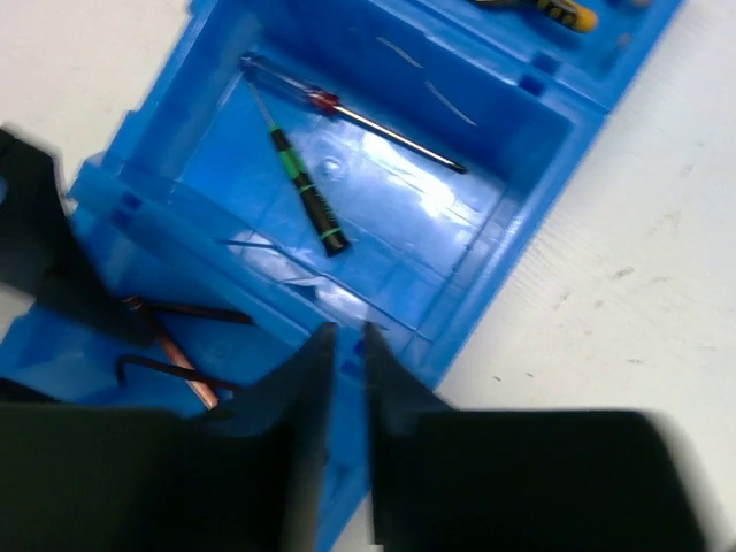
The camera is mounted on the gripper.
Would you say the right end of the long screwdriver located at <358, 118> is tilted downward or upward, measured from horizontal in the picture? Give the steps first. Ends: right <466, 171>; left <240, 61>
Result: downward
